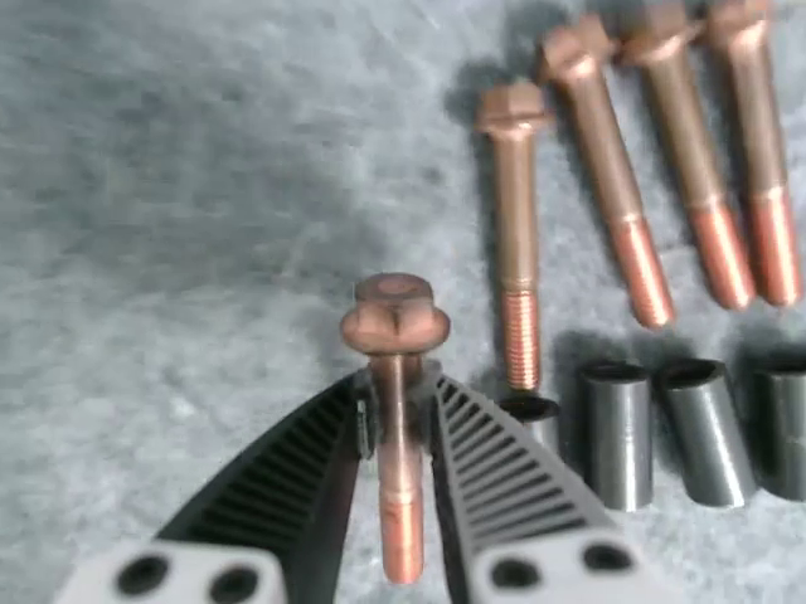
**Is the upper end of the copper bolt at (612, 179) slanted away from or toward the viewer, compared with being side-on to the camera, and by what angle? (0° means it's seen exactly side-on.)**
toward by 12°

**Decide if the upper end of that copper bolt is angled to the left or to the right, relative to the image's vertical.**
left

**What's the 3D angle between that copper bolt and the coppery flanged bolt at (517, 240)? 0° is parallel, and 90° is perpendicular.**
17°

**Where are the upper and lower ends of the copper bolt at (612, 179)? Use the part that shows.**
(565, 24) and (658, 327)

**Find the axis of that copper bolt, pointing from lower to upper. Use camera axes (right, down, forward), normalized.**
[-0.38, -0.89, -0.26]

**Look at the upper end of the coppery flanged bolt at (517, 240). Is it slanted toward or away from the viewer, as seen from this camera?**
toward

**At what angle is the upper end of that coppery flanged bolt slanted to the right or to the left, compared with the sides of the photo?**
left by 2°

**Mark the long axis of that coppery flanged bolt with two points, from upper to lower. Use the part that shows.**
(511, 83) and (523, 389)

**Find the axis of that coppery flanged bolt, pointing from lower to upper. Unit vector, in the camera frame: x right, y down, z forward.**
[-0.10, -0.95, -0.29]

